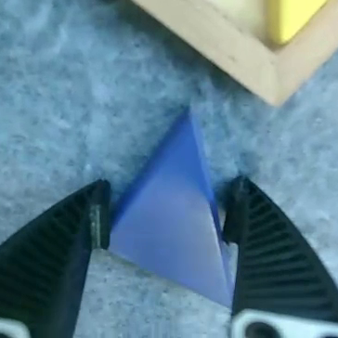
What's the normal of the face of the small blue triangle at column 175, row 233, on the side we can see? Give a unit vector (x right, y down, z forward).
x=-0.01, y=0.47, z=-0.88
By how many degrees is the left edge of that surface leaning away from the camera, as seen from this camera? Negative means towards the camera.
0
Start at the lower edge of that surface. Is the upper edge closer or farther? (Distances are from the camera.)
Closer.
